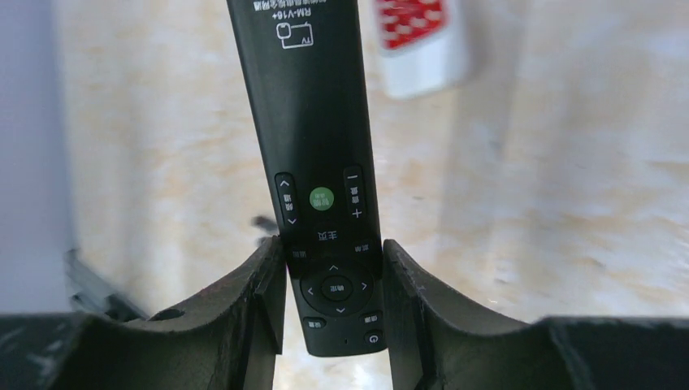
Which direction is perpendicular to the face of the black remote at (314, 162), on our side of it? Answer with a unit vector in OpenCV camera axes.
x=-0.01, y=0.37, z=-0.93
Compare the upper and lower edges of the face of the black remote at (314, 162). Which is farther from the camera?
The lower edge
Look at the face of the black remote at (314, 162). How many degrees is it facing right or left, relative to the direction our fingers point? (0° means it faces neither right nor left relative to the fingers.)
Left by 1°
